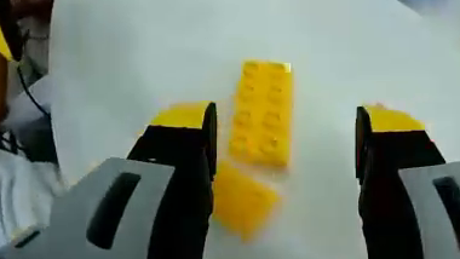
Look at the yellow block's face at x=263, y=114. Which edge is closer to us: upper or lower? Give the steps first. Normal (right, down, forward): (-0.26, -0.28, -0.92)
Result: The lower edge
